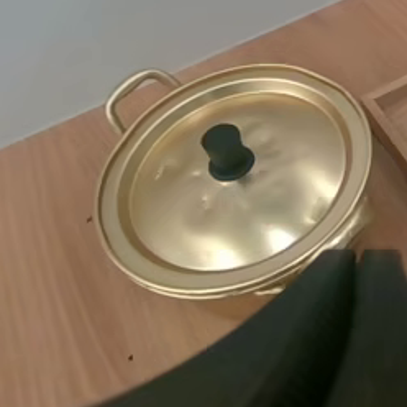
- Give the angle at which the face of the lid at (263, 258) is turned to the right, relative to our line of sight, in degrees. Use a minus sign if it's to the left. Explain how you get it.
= Normal (right, down, forward): (-0.36, -0.57, -0.74)
Result: -21
